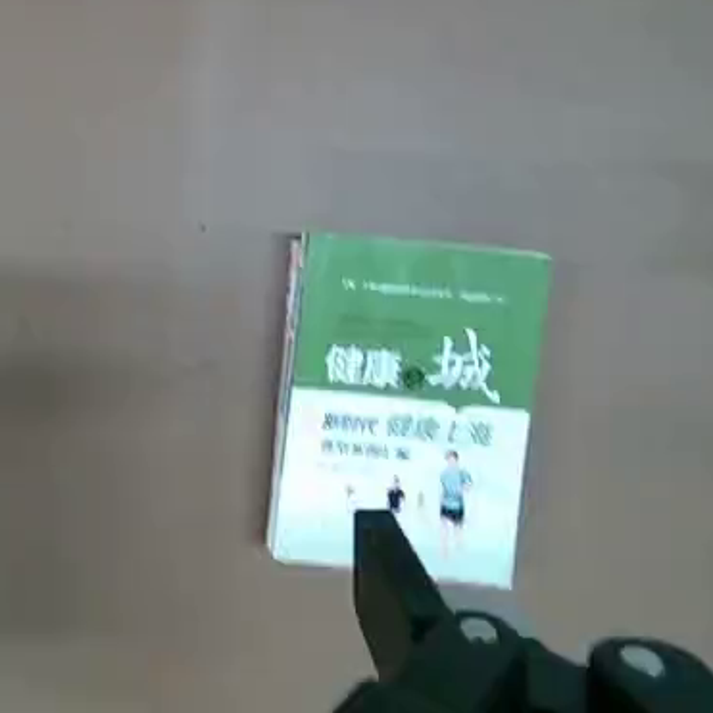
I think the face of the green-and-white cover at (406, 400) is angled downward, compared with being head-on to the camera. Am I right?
yes
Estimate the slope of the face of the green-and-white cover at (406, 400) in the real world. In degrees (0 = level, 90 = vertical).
1°
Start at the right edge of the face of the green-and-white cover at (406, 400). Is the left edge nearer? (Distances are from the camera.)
yes
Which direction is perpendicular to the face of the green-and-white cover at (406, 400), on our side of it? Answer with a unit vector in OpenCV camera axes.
(0.20, 0.18, -0.96)
